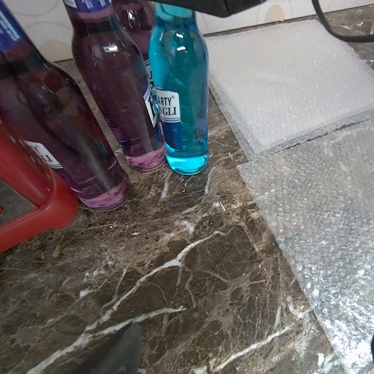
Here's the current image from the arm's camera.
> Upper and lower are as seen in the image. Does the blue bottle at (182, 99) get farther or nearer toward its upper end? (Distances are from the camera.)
Nearer
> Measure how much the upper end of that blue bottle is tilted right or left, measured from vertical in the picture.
Left by 7°
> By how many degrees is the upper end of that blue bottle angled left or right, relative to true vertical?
Right by 2°
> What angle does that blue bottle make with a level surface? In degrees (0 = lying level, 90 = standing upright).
86°
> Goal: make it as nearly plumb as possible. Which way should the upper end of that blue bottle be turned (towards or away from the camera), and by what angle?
Turn it towards the camera by 4°
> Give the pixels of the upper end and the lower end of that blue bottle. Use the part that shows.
(171, 4) and (191, 174)
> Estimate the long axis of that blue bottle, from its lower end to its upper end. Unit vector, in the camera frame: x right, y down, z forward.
(-0.09, -0.59, -0.80)
